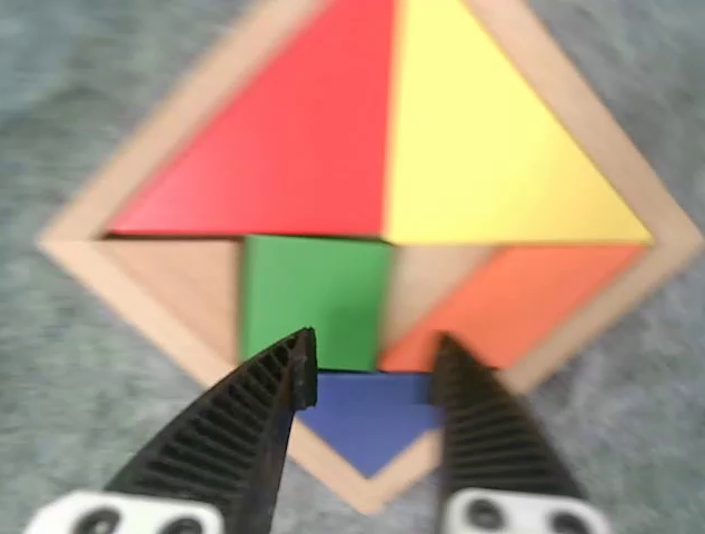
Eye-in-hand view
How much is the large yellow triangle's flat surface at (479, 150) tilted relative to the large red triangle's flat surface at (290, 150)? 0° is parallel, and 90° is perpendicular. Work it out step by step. Normal (right, down, forward): x=0.02, y=0.28, z=-0.96
Other normal: x=0.03, y=0.26, z=-0.96
Result: 1 degree
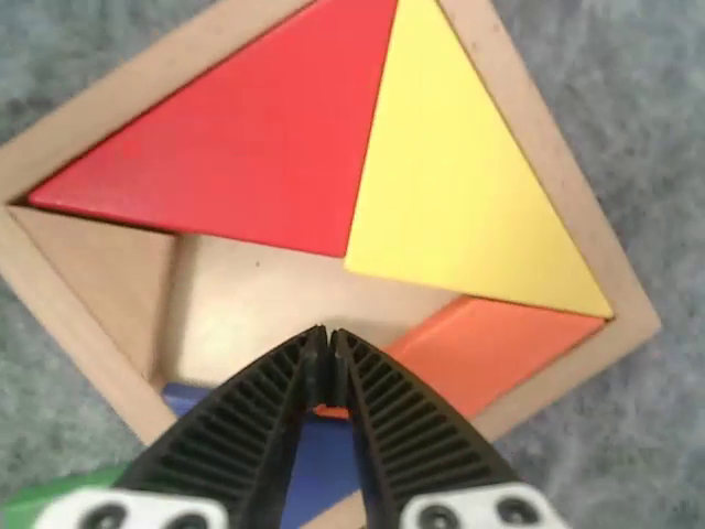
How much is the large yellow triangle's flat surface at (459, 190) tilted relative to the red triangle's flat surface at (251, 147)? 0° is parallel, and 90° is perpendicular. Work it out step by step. Normal (right, down, forward): x=0.11, y=0.18, z=-0.98
Other normal: x=0.09, y=0.16, z=-0.98
Result: 2 degrees
